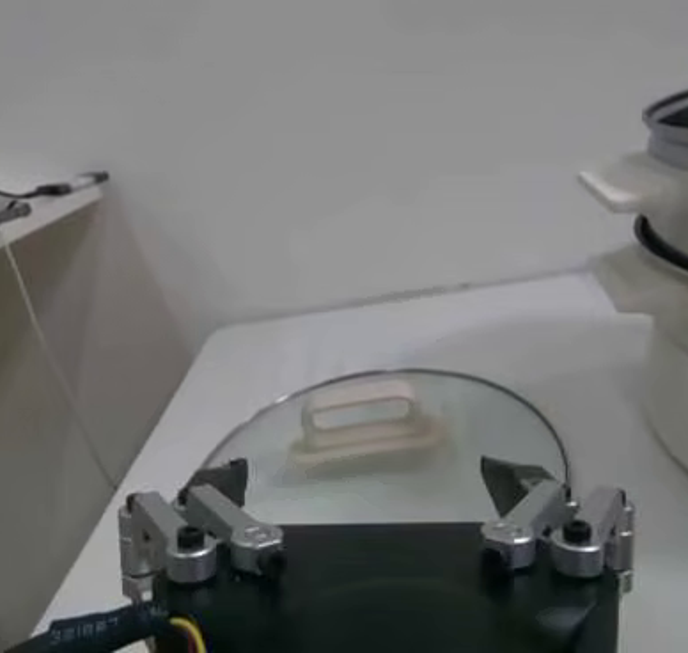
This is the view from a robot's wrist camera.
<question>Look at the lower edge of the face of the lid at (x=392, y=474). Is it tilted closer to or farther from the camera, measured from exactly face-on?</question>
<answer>Closer</answer>
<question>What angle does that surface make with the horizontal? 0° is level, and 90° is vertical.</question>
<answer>1°</answer>
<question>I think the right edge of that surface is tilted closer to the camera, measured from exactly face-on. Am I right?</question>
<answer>Yes</answer>
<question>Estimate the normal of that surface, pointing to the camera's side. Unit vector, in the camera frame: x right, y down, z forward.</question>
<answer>(-0.18, -0.89, -0.42)</answer>
